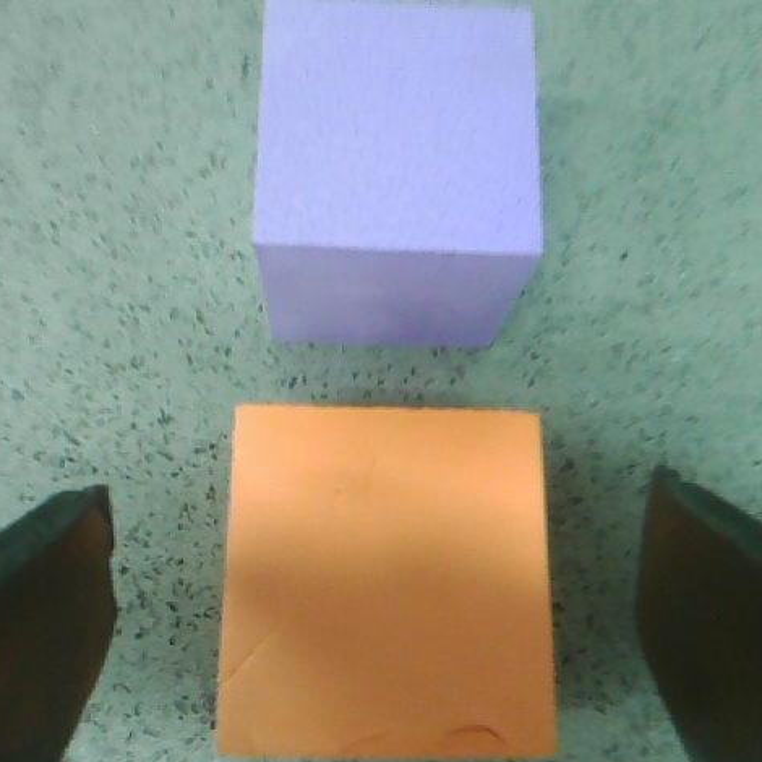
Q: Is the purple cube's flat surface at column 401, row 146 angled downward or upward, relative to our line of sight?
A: up
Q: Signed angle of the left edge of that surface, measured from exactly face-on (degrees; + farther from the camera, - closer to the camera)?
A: -4
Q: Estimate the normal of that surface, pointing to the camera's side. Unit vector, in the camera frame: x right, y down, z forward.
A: (0.04, -0.26, -0.97)
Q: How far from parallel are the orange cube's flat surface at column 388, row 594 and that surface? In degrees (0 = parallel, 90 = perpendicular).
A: 2 degrees
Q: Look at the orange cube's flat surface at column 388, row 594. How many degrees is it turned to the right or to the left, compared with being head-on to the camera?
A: right by 2 degrees
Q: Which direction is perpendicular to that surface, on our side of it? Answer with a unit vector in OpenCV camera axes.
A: (0.03, -0.29, -0.96)
